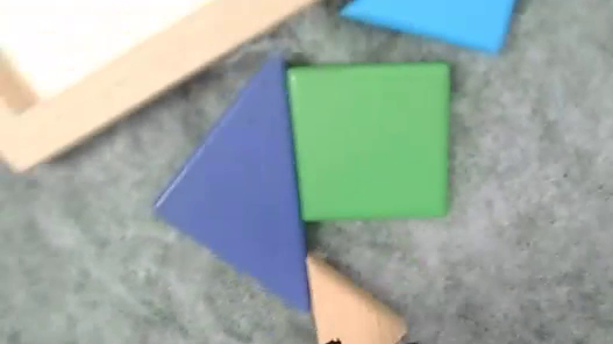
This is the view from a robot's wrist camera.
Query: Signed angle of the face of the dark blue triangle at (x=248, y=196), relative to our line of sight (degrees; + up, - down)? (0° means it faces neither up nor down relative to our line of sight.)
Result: -15
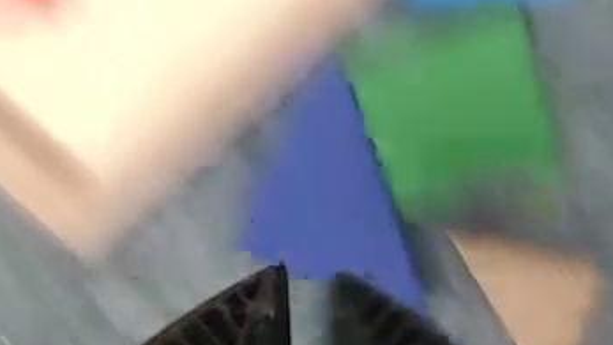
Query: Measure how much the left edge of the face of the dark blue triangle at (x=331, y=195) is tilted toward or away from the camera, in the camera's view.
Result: 3° toward the camera
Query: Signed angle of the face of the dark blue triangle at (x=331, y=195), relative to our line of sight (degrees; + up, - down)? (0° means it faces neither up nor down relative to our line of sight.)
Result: -18
